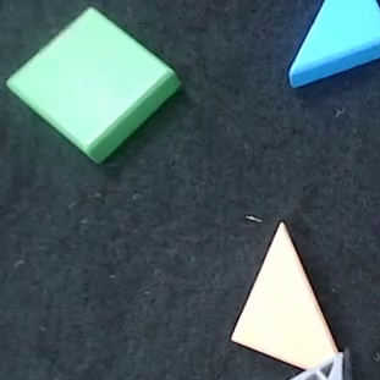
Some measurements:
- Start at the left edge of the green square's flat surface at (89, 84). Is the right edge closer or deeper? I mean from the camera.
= Closer.
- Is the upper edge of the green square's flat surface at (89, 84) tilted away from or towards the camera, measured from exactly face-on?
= Away.
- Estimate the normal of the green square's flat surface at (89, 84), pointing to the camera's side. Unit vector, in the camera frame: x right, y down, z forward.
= x=-0.29, y=-0.36, z=-0.89
